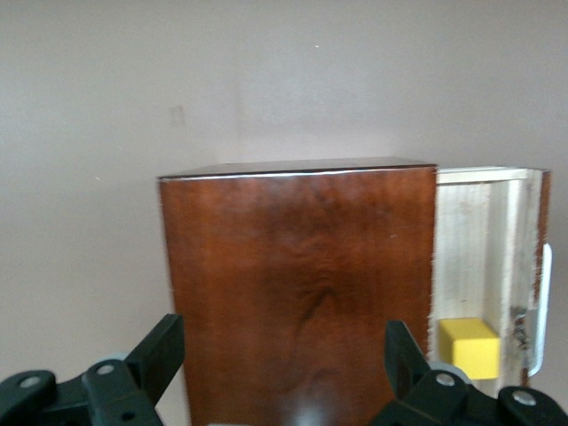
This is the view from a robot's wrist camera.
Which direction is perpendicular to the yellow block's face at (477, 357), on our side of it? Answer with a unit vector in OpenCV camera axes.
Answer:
x=-0.09, y=0.15, z=-0.99
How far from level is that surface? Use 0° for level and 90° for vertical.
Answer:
3°
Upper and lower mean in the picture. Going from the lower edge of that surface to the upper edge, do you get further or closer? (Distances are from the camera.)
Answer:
Closer
